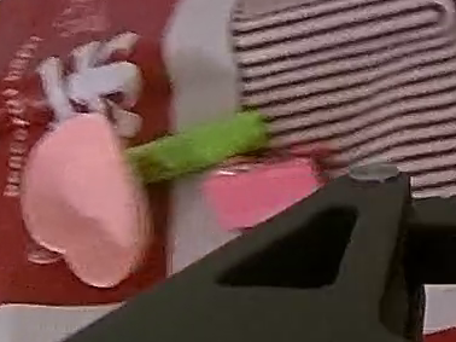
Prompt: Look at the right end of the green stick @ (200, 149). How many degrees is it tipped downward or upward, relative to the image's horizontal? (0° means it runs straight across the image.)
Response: upward by 19 degrees

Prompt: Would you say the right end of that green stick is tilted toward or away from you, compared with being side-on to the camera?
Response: toward me

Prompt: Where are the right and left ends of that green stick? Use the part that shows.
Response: (270, 124) and (131, 173)

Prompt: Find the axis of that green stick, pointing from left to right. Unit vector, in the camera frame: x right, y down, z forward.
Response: (0.92, -0.33, -0.23)

